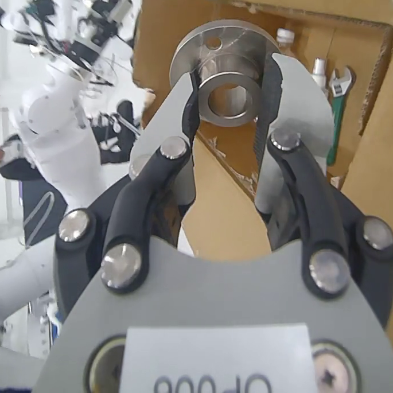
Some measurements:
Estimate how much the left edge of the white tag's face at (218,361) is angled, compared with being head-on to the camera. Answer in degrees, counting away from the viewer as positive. 0
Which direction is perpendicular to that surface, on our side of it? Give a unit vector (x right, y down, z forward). [-0.07, -0.42, -0.91]
